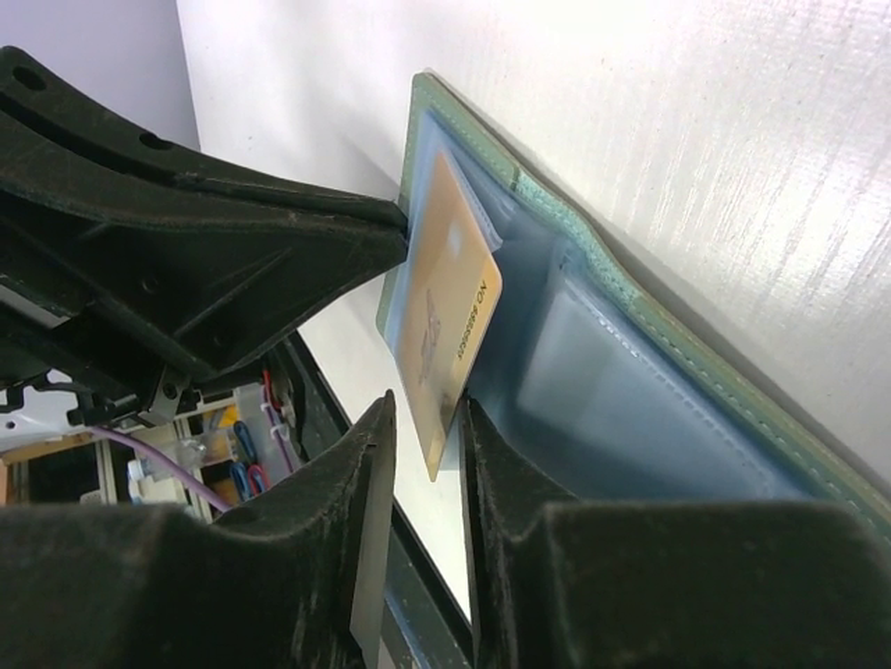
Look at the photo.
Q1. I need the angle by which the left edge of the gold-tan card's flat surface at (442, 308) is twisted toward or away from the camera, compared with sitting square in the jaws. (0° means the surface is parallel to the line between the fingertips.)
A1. 68° away

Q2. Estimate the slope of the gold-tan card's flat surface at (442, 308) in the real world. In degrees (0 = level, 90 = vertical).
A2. 12°

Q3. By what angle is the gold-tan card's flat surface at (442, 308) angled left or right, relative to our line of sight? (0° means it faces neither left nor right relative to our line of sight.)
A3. 69° left

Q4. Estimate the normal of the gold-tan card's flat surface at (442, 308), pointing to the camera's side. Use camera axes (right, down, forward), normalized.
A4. x=-0.93, y=0.06, z=-0.36

